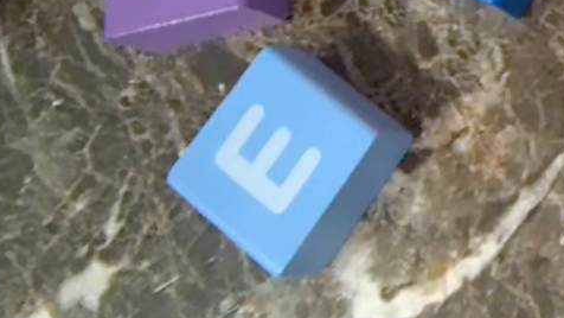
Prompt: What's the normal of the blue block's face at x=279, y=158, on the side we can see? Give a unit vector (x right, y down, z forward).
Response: [-0.53, -0.07, -0.85]

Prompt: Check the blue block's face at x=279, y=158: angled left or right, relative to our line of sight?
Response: Left.

